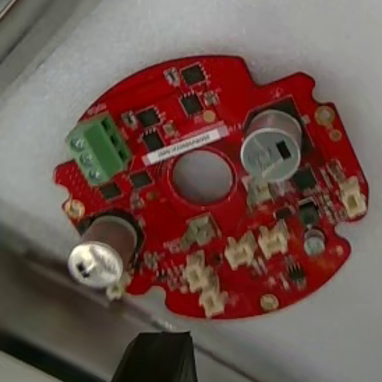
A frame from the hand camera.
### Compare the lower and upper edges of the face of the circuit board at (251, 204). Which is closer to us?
The upper edge

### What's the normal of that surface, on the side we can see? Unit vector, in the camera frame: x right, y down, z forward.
(-0.20, 0.47, -0.86)

